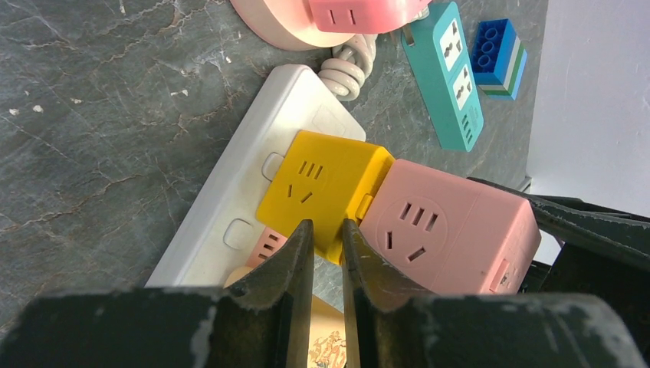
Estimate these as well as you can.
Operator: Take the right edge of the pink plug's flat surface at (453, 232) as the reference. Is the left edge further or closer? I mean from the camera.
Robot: Further
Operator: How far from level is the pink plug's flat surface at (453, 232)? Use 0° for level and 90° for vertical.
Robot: 83°
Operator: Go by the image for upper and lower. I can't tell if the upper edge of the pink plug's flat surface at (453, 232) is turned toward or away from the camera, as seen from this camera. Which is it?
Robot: Away
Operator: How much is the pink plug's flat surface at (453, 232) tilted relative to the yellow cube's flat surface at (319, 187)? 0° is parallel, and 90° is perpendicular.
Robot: 5°
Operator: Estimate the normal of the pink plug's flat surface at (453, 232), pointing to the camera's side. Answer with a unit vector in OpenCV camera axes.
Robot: (-0.49, -0.36, -0.79)
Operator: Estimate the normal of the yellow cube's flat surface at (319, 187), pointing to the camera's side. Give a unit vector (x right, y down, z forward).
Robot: (-0.56, -0.38, -0.74)
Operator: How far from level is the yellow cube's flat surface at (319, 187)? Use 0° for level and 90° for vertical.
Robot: 88°
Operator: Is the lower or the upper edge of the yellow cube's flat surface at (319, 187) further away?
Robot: Upper
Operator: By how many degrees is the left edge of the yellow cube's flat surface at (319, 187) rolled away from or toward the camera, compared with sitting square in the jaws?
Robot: 33° away
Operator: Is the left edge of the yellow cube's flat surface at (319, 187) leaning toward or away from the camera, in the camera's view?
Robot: Away
